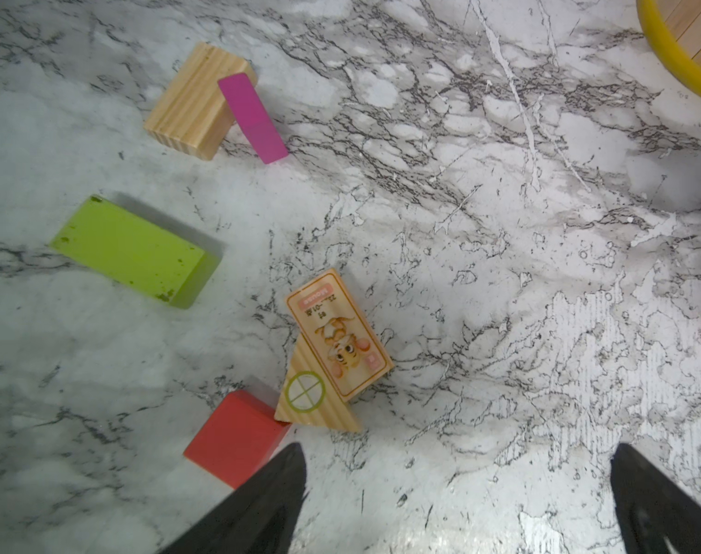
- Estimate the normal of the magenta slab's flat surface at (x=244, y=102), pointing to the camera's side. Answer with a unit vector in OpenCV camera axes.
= x=-0.16, y=-0.22, z=-0.96
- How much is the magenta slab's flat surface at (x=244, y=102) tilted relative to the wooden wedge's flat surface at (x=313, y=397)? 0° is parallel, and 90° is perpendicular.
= 2°
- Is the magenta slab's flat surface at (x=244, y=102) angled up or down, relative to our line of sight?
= up
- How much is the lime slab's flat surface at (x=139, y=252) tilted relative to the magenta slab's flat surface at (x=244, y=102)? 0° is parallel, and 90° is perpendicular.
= 1°
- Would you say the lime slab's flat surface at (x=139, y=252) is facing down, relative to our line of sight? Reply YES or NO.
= NO
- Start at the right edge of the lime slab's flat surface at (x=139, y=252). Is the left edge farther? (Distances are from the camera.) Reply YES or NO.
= YES
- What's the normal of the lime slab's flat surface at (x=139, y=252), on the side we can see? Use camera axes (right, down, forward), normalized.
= x=-0.15, y=-0.23, z=-0.96
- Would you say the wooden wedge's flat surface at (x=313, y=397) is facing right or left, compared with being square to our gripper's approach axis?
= right
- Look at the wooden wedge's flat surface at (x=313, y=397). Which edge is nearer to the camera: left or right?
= the right edge
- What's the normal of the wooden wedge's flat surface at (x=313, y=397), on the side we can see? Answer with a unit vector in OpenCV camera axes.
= x=-0.14, y=-0.24, z=-0.96
